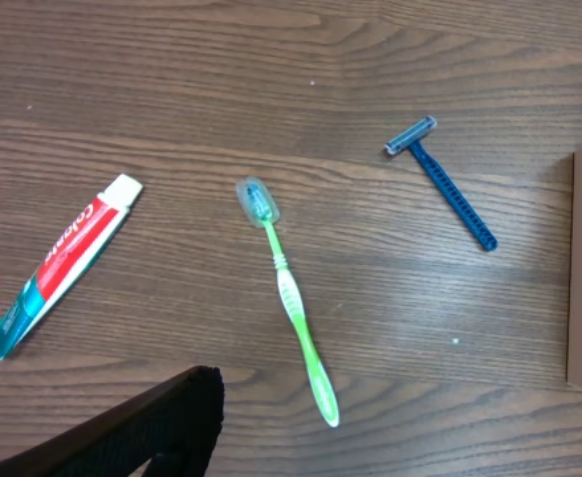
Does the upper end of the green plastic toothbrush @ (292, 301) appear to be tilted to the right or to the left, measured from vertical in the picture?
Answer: to the left
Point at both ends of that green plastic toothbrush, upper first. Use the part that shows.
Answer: (251, 177) and (334, 427)
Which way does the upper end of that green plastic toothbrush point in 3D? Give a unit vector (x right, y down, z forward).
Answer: [-0.30, -0.94, 0.19]
